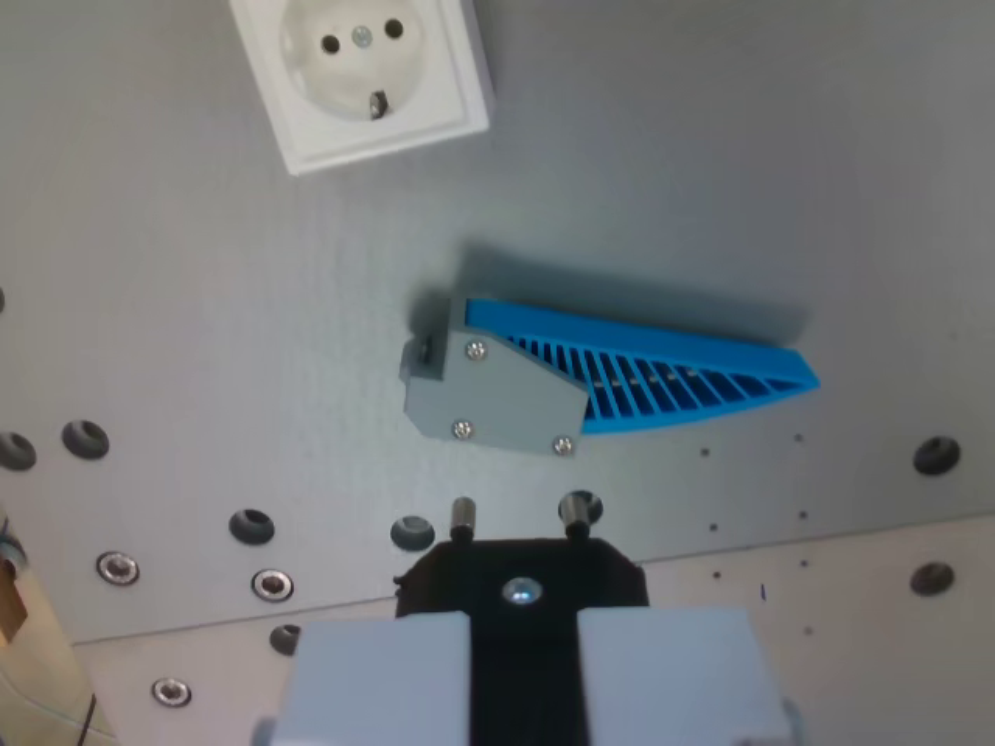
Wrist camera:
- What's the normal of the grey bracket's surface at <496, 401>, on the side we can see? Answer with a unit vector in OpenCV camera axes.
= x=0.01, y=0.40, z=-0.91
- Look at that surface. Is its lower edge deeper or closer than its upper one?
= Deeper
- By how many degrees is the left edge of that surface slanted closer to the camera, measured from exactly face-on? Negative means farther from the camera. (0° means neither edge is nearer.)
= 1
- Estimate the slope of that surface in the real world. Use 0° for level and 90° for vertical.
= 2°
